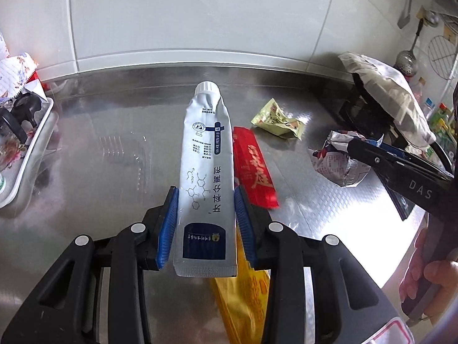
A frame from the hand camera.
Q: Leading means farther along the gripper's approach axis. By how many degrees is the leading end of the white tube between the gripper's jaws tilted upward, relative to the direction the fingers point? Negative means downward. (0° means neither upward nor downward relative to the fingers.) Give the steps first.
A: Ends: upper (209, 81); lower (205, 277)
Axis, lower to upper (right, down, forward): [-0.04, -0.91, 0.41]
Fingers: [-0.12, -0.40, 0.91]
Result: 42
